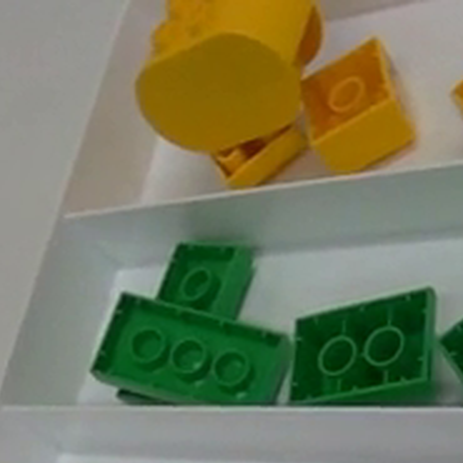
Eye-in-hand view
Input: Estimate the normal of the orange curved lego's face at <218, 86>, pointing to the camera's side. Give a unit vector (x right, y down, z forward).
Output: [-0.28, 0.73, -0.63]
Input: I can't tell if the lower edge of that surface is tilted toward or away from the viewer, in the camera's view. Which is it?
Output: away from the viewer
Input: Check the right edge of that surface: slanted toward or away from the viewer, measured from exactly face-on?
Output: toward the viewer
